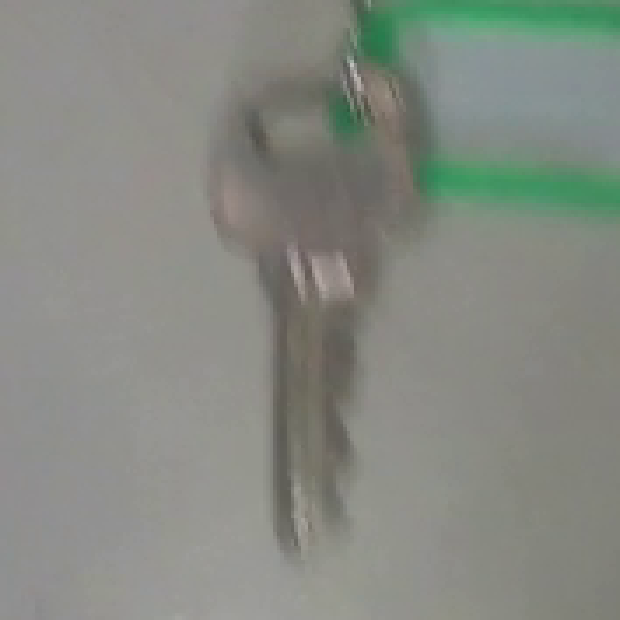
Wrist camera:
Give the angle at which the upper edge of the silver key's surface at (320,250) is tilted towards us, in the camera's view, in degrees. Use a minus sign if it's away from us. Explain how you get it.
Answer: Normal (right, down, forward): x=-0.34, y=-0.13, z=-0.93
Result: -10
